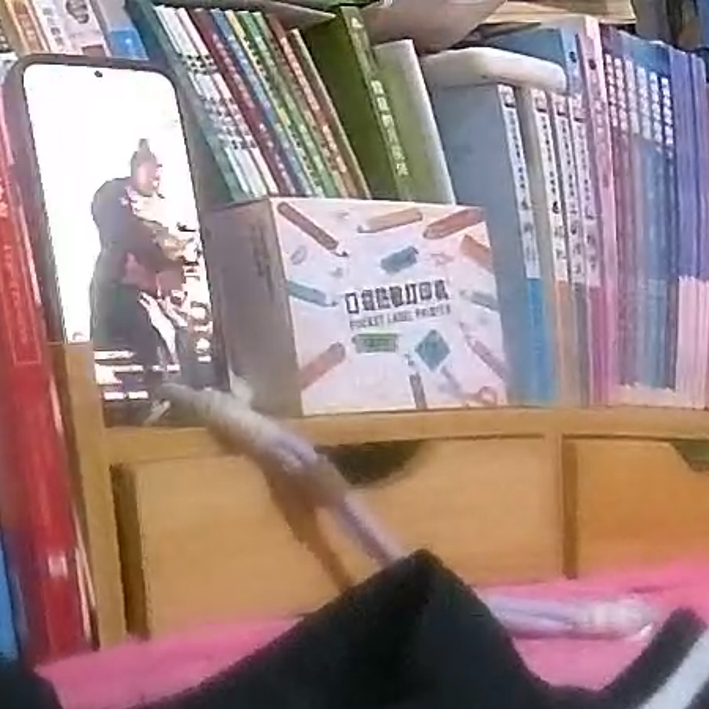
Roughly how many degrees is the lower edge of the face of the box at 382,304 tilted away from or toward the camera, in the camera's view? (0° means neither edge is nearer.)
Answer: 5 degrees toward
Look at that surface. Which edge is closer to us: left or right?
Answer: Left
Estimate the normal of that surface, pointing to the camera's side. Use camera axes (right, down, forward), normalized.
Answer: [0.56, -0.04, -0.83]
